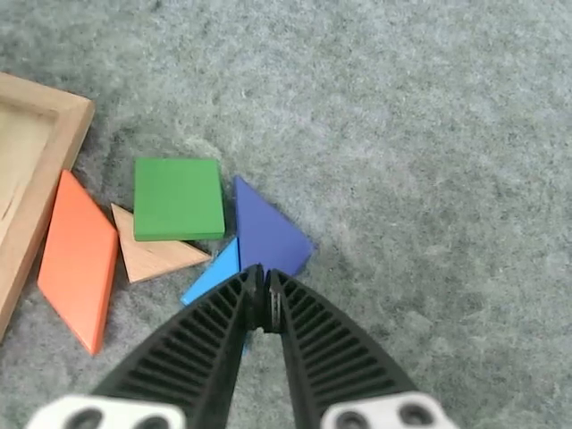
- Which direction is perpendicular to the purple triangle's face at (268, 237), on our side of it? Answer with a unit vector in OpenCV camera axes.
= [0.19, -0.26, -0.95]
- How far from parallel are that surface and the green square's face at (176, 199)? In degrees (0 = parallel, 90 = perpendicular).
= 6°
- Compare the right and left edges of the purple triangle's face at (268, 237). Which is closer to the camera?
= Left
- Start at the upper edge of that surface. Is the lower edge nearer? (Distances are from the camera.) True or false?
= True
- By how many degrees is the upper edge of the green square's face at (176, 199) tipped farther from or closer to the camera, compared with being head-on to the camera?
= Farther by 23°
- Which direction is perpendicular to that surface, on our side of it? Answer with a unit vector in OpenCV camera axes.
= [0.21, -0.36, -0.91]
